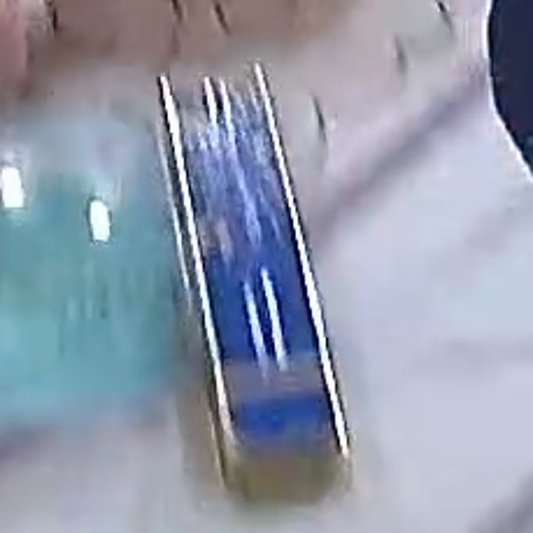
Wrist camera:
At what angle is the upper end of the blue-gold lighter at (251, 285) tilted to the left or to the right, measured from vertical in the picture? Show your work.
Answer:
Ends: upper (206, 69); lower (293, 500)
Result: 11 degrees left
